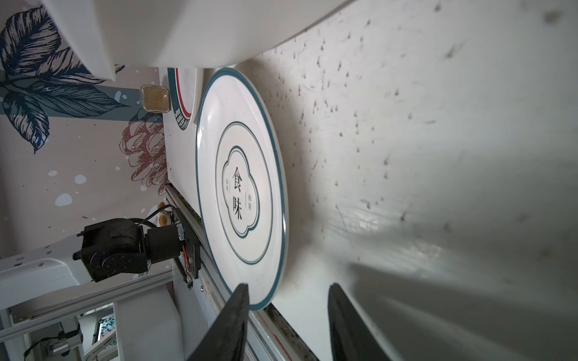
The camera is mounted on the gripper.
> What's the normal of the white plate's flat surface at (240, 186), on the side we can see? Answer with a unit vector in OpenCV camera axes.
(-0.78, 0.12, -0.61)
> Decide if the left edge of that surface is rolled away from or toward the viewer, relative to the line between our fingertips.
away from the viewer
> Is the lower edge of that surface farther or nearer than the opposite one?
farther
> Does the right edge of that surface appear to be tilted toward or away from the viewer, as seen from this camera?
toward the viewer
